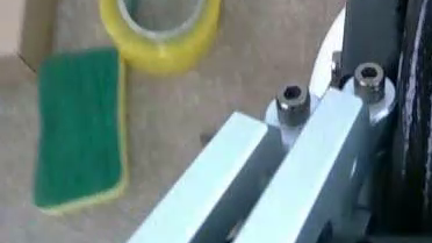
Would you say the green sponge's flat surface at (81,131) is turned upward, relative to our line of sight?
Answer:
yes
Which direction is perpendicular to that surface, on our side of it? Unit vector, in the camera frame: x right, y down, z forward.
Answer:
[0.02, -0.20, -0.98]
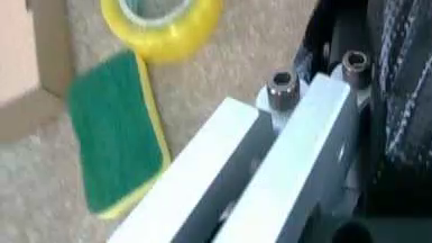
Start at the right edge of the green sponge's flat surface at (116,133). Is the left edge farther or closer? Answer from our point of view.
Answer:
farther
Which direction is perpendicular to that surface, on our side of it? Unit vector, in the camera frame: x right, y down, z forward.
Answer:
[-0.19, -0.22, -0.96]
